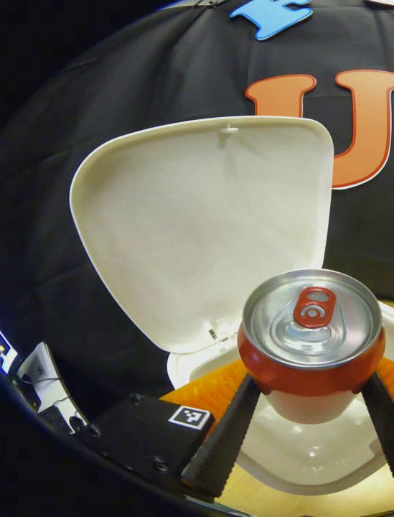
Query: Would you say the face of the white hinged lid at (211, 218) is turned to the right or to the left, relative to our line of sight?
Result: right
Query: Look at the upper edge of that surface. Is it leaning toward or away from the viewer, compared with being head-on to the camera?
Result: toward
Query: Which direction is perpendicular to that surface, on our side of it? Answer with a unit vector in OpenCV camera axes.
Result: (0.30, 0.37, -0.88)
